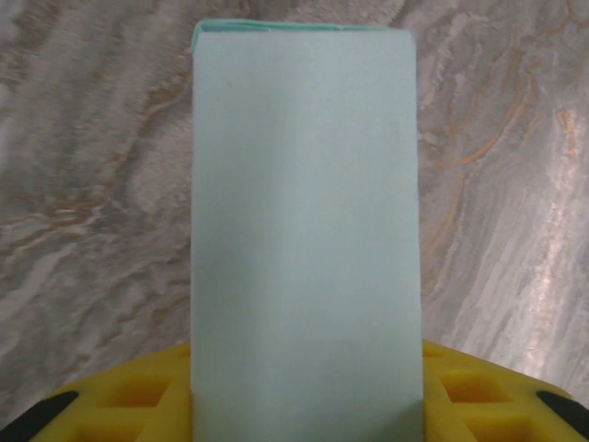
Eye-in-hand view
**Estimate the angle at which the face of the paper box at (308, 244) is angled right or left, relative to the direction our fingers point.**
right by 1 degree

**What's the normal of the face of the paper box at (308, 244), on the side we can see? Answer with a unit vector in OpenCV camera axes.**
[-0.01, -0.04, -1.00]

